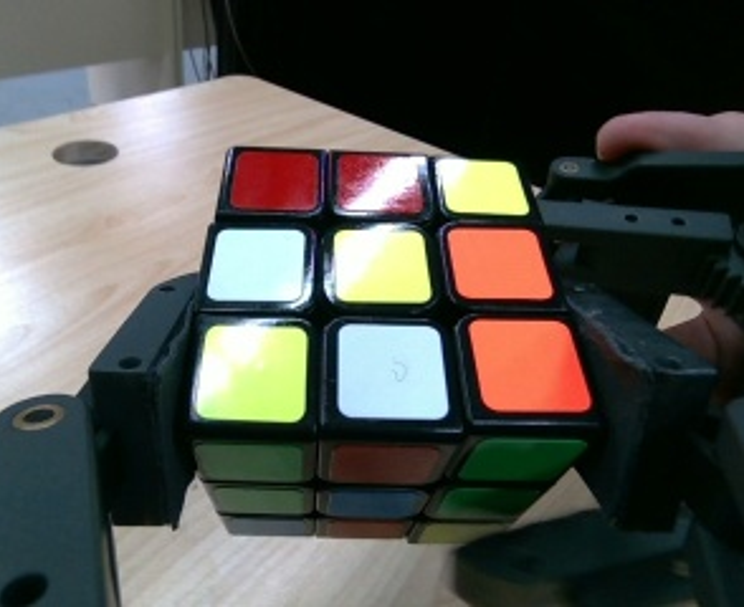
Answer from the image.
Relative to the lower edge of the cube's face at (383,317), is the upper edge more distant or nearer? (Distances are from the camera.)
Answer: more distant
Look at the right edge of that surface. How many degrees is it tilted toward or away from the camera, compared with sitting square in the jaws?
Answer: 1 deg away
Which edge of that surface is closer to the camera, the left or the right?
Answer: left
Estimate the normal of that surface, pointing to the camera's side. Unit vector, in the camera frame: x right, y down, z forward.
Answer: [0.10, -0.52, -0.85]
